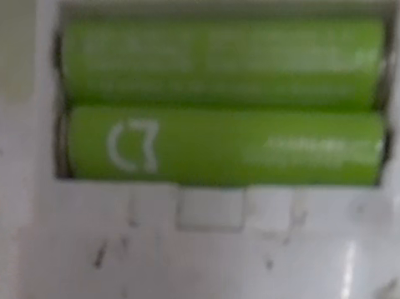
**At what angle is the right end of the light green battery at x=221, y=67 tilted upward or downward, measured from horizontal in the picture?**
0°

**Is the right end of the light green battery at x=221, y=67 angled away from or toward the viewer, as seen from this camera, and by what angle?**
toward by 5°

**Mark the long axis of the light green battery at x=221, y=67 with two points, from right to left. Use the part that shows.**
x=385, y=68 and x=61, y=67

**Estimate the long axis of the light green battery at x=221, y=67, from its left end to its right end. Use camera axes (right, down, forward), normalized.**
[0.99, 0.03, -0.11]

